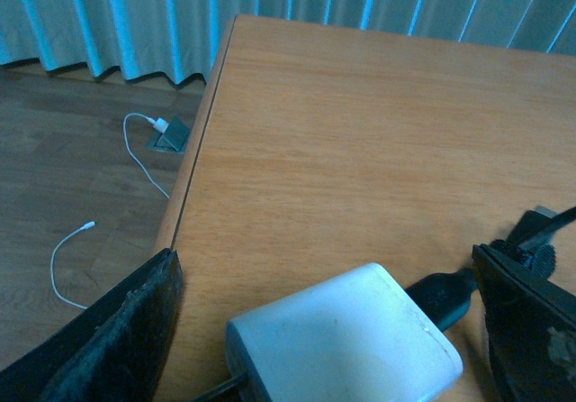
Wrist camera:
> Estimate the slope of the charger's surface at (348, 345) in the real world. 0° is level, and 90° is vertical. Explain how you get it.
Normal (right, down, forward): (0.16, -0.76, -0.63)
Up: (0.13, -0.76, -0.64)
Result: 2°
